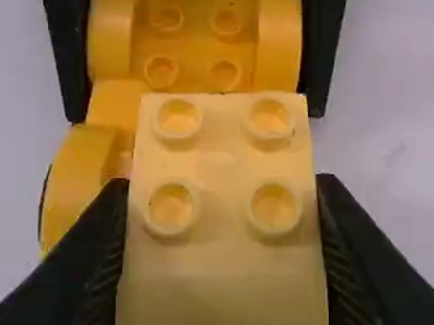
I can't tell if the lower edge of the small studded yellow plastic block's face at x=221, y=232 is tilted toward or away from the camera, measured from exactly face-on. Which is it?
toward the camera
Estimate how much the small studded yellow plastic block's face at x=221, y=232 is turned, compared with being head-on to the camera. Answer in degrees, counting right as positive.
1
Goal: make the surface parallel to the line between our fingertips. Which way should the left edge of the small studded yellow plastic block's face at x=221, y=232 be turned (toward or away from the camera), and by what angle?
turn it away from the camera by 2 deg
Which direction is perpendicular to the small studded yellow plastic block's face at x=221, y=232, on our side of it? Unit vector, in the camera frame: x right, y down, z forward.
x=0.01, y=-0.37, z=-0.93
